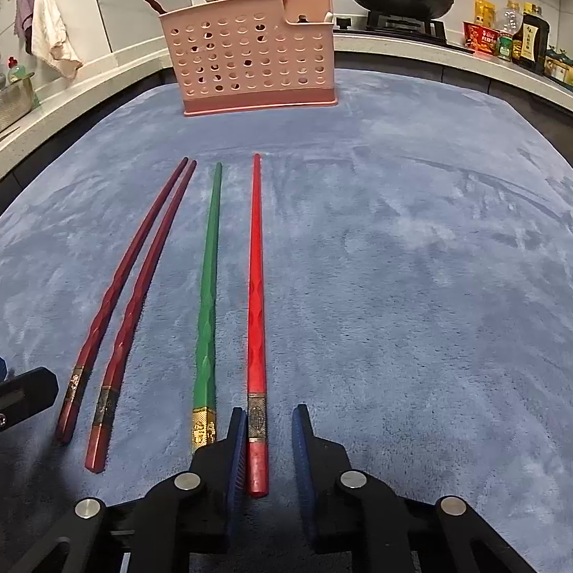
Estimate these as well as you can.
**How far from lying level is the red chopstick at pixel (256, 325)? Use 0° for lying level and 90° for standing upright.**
1°

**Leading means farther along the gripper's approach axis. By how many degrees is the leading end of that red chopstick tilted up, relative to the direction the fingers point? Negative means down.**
43

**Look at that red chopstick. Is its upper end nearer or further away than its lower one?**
Further away

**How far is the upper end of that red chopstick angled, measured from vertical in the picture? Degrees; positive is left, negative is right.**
0

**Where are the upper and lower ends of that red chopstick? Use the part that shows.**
(256, 154) and (258, 498)

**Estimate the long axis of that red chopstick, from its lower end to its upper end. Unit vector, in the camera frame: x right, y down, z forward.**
[-0.06, -0.75, 0.66]

